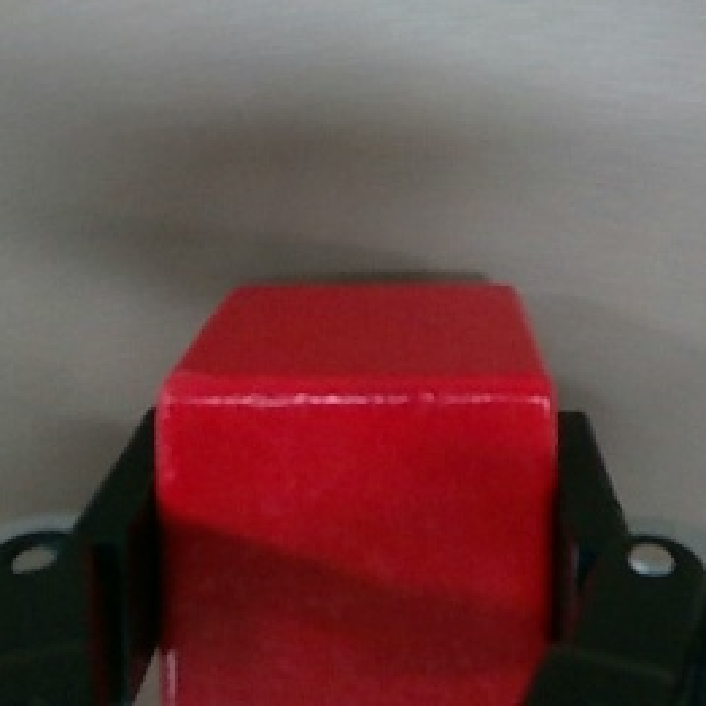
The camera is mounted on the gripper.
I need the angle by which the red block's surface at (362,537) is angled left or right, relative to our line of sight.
2 degrees left

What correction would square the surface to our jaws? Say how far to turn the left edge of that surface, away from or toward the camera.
turn it 2 degrees away from the camera

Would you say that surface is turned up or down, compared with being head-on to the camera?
down

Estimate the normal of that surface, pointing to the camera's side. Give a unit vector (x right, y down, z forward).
[-0.05, 0.30, -0.95]

